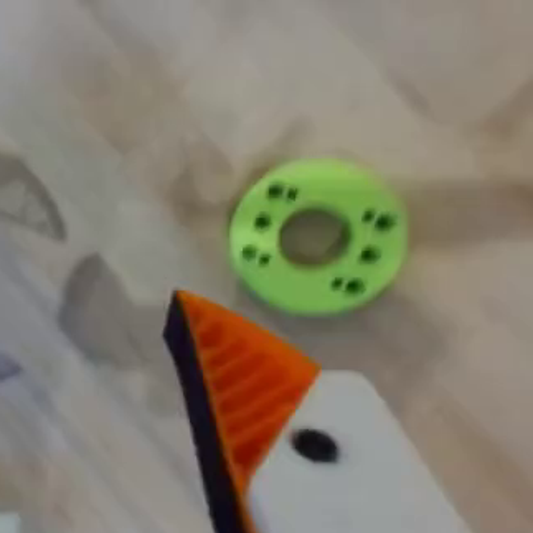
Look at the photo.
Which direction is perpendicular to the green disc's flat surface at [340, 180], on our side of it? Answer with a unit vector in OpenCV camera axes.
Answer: [0.04, 0.05, -1.00]
